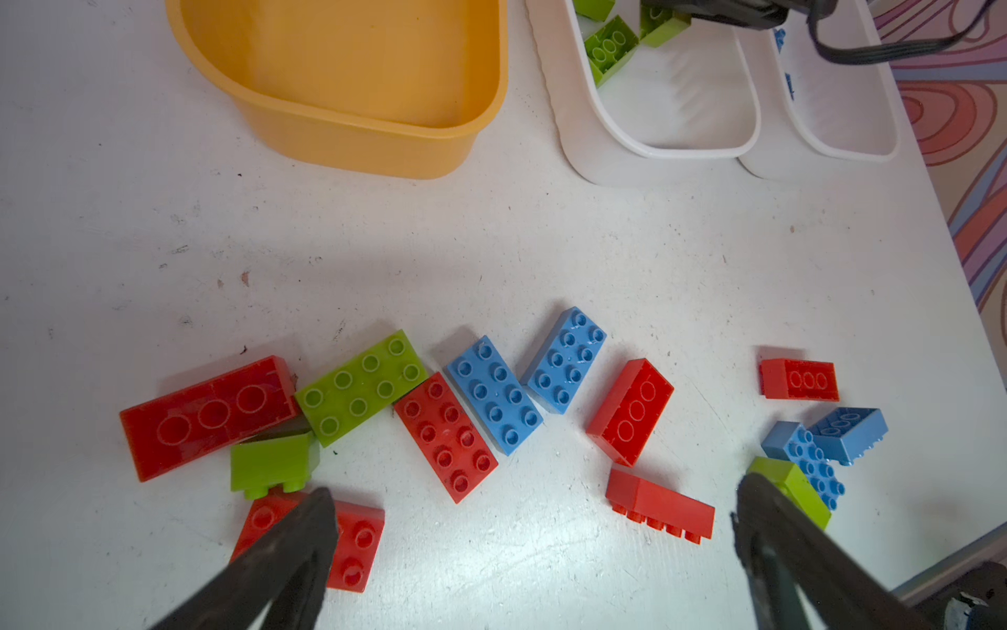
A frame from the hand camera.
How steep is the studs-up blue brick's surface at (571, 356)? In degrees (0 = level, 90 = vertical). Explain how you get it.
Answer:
Normal (right, down, forward): [0.31, -0.18, -0.93]
Up: [0.30, -0.19, -0.93]
Result: 0 degrees
